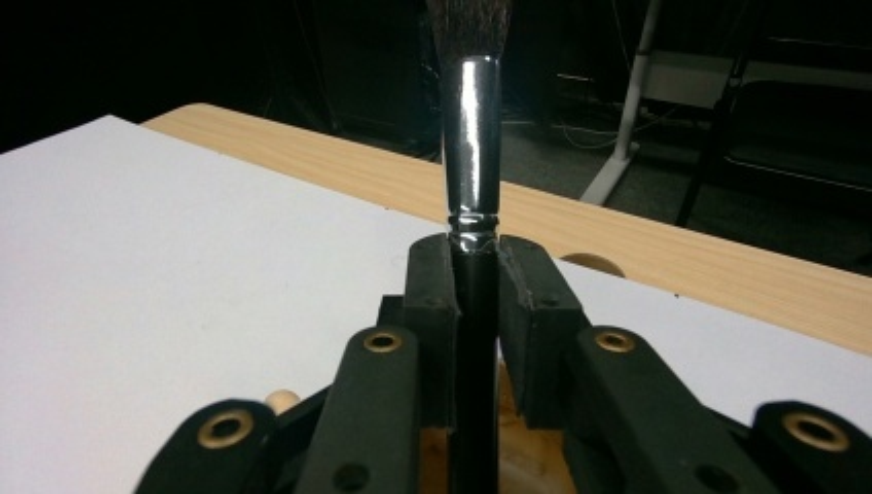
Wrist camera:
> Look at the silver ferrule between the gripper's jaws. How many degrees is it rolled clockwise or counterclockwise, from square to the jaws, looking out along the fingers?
Counterclockwise by 1 degree.
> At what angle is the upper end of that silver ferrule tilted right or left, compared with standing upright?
0 degrees.
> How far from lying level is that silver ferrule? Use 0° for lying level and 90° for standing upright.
53 degrees.
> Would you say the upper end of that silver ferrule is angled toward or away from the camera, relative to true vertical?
Away.
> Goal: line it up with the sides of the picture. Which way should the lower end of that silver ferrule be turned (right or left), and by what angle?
Turn it left by 1 degree.
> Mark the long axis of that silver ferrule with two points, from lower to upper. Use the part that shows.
(x=473, y=252) and (x=471, y=57)
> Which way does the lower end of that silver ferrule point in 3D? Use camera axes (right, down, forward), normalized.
[0.01, 1.00, 0.07]
